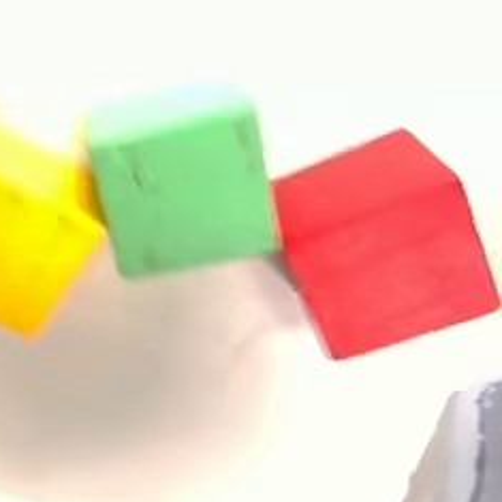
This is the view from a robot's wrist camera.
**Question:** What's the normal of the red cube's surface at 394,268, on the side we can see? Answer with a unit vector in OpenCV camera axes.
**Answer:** (0.18, 0.38, -0.91)

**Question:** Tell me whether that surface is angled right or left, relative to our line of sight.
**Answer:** Right

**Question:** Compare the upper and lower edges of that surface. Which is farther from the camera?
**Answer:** Lower

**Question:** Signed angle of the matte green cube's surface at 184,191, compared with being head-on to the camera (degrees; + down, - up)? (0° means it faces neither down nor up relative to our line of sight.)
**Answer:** 21

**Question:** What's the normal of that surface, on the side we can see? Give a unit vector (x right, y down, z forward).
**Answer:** (0.17, 0.41, -0.89)

